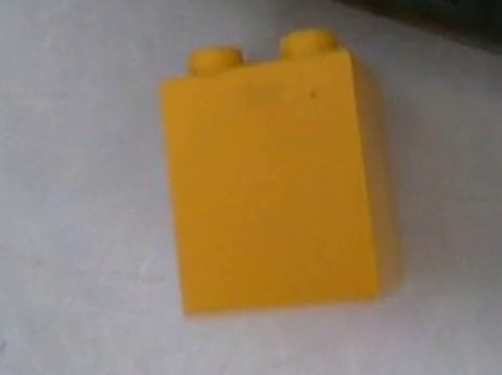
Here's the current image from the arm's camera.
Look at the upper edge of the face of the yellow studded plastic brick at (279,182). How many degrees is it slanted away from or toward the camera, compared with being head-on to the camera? 2 degrees away
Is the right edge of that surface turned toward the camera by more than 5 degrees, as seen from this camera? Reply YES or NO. YES
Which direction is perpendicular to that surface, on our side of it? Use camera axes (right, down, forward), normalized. (-0.29, -0.03, -0.96)
